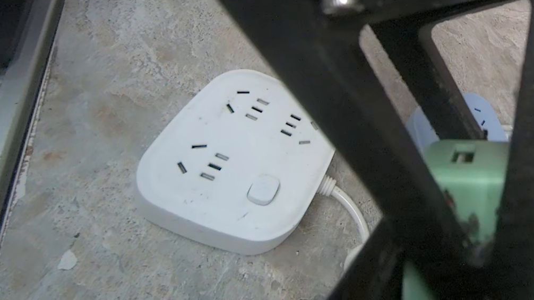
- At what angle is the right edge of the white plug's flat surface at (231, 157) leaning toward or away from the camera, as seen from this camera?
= 5° away from the camera
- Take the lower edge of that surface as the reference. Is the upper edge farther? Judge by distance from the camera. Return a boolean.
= true
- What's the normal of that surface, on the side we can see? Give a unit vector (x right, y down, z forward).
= [0.14, -0.41, -0.90]
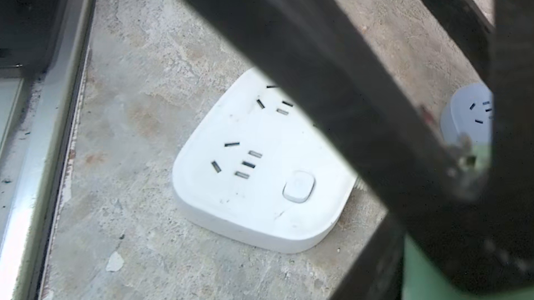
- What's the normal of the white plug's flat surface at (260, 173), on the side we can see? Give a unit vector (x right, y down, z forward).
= [0.04, -0.40, -0.92]
